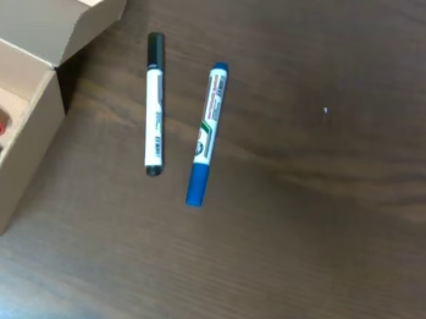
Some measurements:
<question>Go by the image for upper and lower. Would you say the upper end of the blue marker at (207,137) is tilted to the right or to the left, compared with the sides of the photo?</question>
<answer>right</answer>
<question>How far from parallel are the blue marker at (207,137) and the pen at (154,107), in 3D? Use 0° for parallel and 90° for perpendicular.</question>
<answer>11 degrees</answer>
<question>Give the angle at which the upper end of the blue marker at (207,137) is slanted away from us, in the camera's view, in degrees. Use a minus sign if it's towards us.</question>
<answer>20</answer>
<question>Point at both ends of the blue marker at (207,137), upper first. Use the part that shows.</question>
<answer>(221,62) and (193,205)</answer>
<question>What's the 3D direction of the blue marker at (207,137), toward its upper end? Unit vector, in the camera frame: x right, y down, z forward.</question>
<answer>[0.16, -0.95, 0.28]</answer>
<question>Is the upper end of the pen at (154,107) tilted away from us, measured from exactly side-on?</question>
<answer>yes</answer>
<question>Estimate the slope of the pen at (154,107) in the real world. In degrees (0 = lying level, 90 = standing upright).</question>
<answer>2 degrees</answer>
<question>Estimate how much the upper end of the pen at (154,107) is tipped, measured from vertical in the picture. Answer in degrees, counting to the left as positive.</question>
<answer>-1</answer>
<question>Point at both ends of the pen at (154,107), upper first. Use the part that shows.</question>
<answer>(155,33) and (153,175)</answer>
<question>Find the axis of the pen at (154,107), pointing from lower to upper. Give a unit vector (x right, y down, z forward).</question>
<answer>[-0.03, -0.96, 0.28]</answer>
